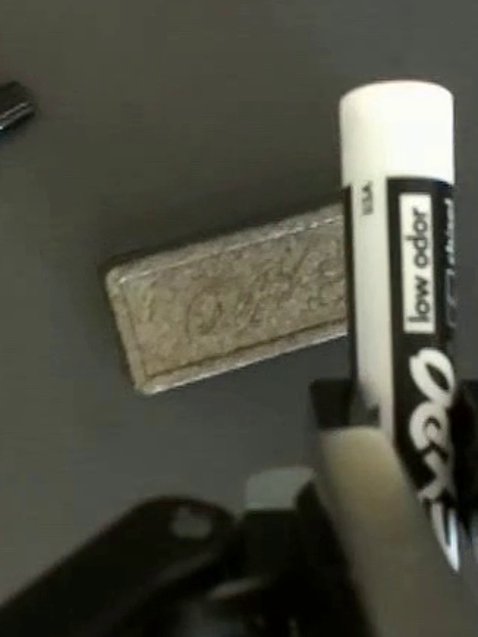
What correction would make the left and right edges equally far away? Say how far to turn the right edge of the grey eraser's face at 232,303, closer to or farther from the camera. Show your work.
Normal (right, down, forward): [0.21, 0.18, -0.96]
Result: Turn it closer to the camera by 12°

